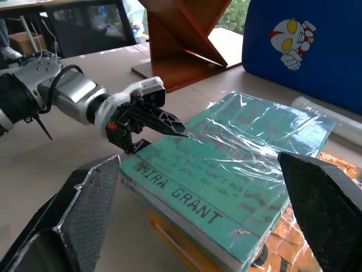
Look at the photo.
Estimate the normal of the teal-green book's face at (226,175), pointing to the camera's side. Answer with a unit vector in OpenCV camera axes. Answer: (-0.06, -0.78, -0.63)
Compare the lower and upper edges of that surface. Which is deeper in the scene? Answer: upper
